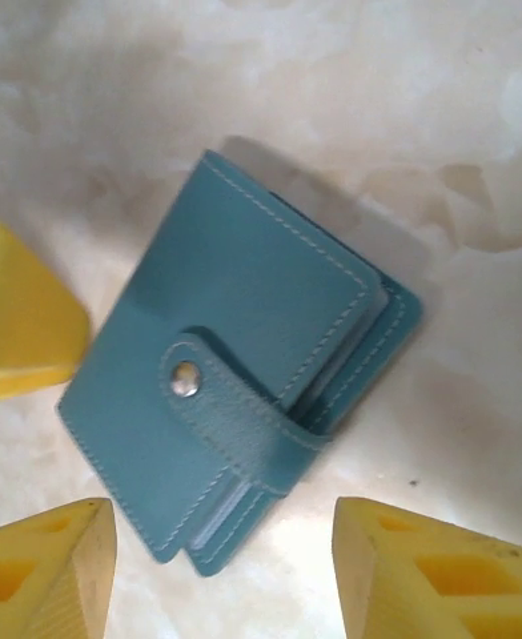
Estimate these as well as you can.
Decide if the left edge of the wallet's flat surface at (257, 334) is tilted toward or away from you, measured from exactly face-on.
away
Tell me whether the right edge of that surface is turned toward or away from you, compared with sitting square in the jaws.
toward
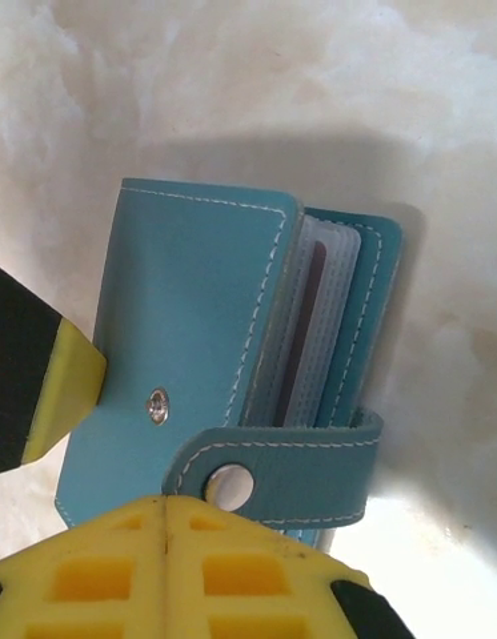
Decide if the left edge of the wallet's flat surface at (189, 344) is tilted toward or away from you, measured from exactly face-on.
away
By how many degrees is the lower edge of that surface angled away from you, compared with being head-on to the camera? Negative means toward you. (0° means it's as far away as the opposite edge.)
-5
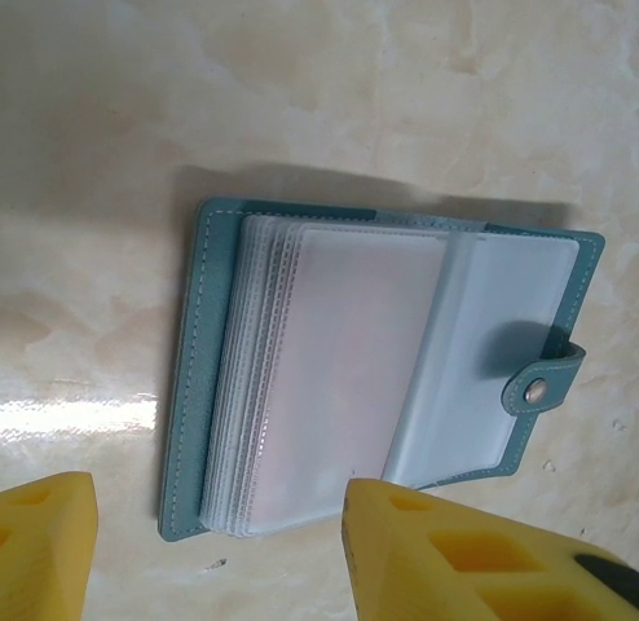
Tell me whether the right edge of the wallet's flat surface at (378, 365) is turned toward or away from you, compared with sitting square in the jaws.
away
